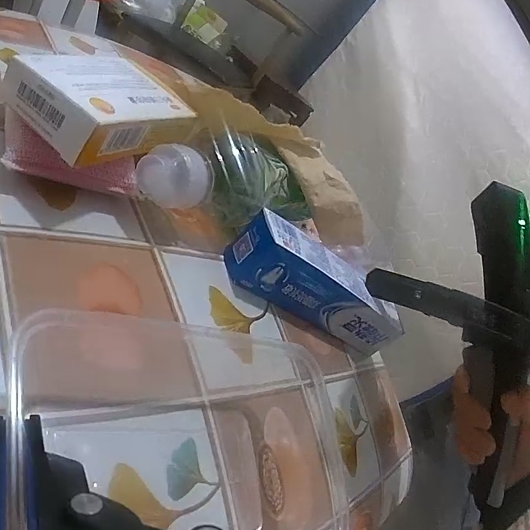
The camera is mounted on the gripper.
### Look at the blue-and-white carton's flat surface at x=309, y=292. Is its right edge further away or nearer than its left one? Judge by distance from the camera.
further away

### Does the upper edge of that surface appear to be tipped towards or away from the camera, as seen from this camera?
towards

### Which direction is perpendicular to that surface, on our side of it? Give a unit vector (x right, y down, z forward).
[0.24, 0.69, -0.68]

